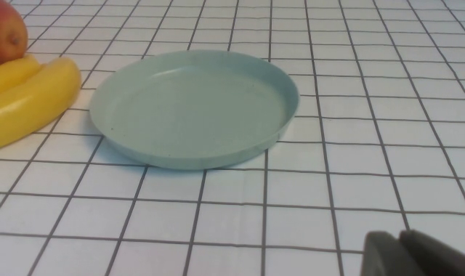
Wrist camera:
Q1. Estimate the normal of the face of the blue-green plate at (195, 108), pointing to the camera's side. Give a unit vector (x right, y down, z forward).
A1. x=-0.01, y=-0.80, z=-0.60

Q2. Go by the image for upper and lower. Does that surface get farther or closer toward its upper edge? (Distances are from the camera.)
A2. Farther.

